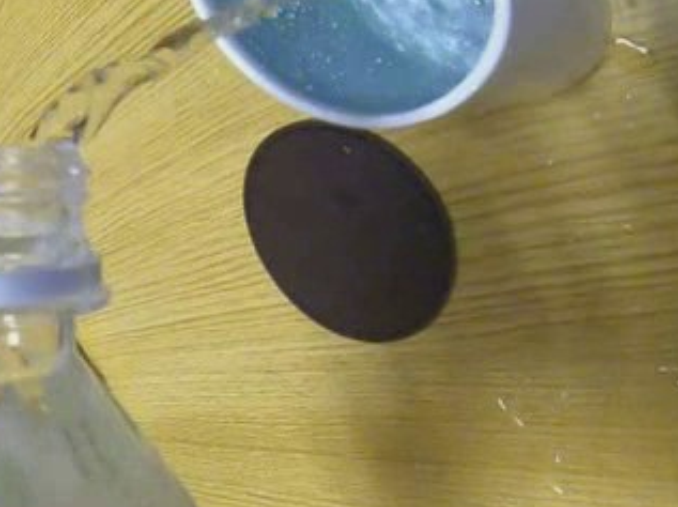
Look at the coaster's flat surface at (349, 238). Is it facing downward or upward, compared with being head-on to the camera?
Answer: Down
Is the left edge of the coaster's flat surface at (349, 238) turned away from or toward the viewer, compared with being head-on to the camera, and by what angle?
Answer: Away by 30 deg
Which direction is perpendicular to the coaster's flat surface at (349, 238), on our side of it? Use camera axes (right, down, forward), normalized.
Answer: x=-0.49, y=0.31, z=-0.81
